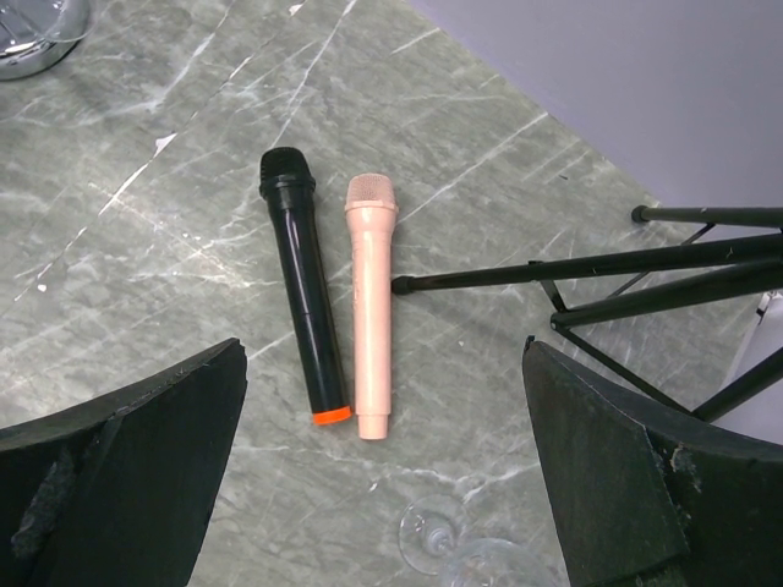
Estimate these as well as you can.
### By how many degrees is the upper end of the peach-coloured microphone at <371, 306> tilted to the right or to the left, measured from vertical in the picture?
1 deg to the left

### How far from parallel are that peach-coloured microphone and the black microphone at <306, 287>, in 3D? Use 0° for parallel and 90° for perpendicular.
11 deg

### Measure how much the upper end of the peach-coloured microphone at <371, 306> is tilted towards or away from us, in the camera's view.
4 deg away from us

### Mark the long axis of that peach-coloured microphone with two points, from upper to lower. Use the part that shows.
<370, 174> and <373, 439>

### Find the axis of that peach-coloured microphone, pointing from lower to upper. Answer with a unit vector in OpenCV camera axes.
[-0.02, -1.00, 0.08]

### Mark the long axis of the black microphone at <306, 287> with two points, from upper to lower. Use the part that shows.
<279, 148> and <332, 423>

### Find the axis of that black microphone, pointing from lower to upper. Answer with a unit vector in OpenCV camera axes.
[-0.20, -0.98, 0.06]

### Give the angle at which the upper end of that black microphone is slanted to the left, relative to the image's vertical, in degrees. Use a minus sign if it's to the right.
11

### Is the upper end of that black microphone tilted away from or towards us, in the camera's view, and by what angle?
6 deg away from us

